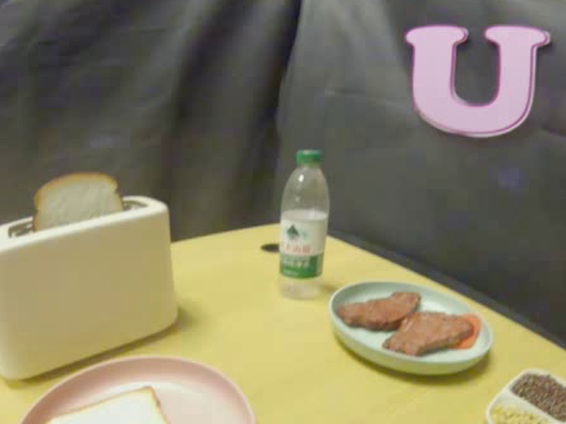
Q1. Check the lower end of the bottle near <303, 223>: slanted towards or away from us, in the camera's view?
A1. away

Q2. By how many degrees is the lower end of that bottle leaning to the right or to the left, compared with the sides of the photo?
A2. left by 3 degrees

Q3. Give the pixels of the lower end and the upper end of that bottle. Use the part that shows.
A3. <299, 298> and <307, 149>

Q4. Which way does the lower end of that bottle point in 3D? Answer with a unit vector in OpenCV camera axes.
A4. [-0.02, 0.99, 0.12]

